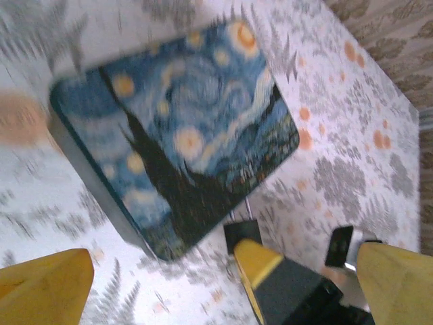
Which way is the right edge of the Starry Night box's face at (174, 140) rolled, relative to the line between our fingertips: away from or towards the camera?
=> away
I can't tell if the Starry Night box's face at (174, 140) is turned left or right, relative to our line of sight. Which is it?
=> right
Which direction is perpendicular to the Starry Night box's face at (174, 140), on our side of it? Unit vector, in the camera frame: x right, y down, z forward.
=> [0.57, -0.10, -0.82]
